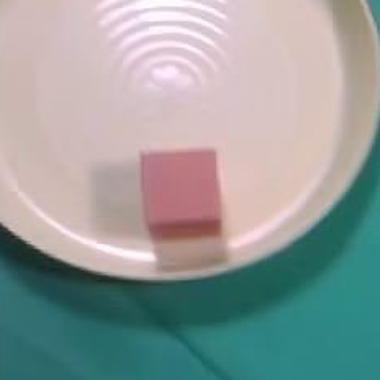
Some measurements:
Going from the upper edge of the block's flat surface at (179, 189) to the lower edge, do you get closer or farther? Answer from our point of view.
closer
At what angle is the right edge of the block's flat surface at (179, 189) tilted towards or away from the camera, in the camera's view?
6 degrees towards the camera
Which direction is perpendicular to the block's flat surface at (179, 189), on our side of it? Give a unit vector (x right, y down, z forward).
x=-0.09, y=-0.26, z=-0.96
